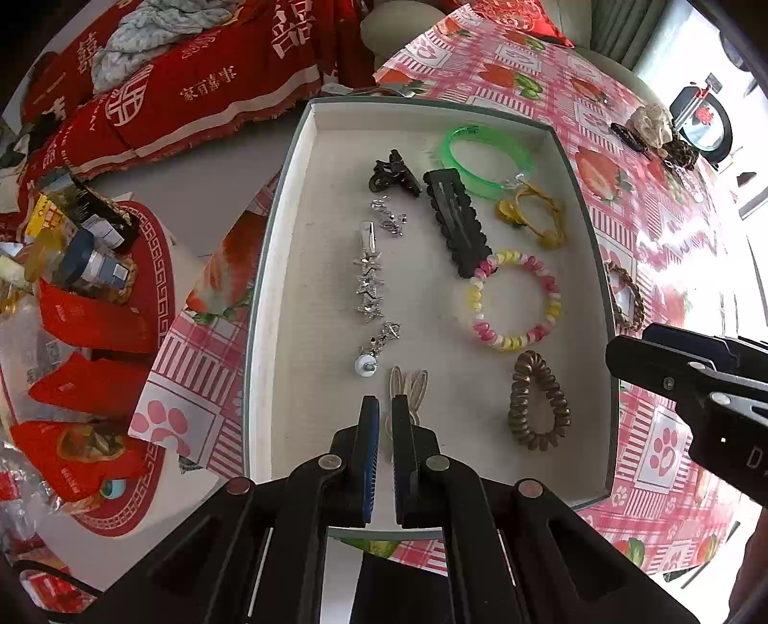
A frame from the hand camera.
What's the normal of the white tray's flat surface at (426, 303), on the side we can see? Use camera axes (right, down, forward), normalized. x=-0.01, y=-0.27, z=-0.96
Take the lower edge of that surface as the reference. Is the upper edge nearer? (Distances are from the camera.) no
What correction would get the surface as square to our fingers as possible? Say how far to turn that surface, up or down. turn it down by 28 degrees
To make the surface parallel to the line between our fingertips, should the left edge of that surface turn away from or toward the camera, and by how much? 0 degrees
